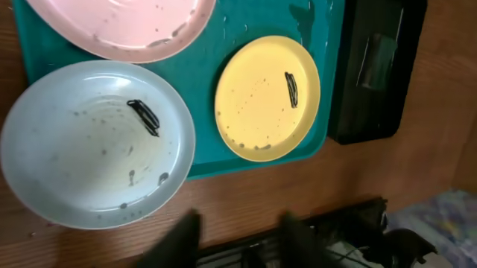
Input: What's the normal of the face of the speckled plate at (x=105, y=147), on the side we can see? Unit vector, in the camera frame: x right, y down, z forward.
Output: (0.55, 0.18, -0.82)
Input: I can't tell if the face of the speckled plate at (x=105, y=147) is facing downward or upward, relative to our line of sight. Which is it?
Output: down
